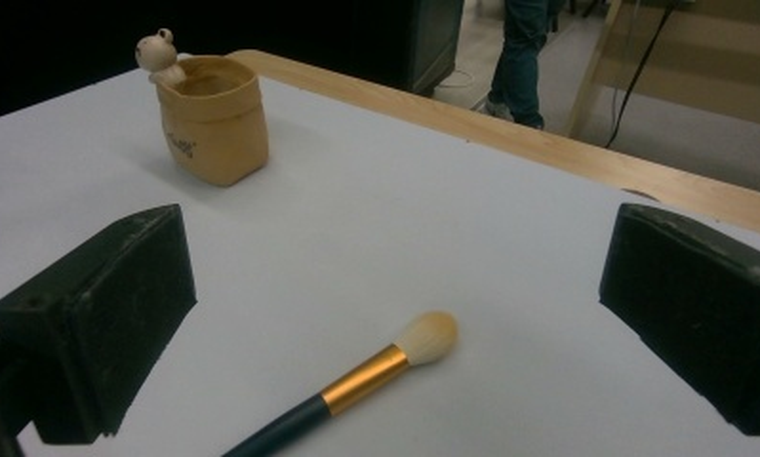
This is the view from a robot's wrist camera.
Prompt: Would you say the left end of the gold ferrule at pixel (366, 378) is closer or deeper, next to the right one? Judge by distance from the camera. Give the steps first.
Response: Ends: left (326, 404); right (404, 353)
Axis, right to left (right, down, forward): (-0.81, 0.40, -0.43)
Result: closer

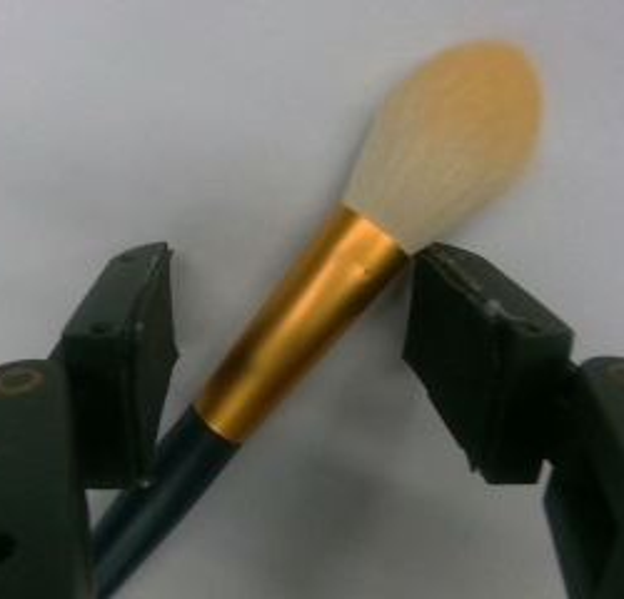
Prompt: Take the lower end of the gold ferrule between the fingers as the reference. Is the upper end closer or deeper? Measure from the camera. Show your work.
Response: Ends: upper (375, 226); lower (214, 430)
Axis, lower to upper (right, down, forward): (0.61, -0.78, -0.10)
Result: closer

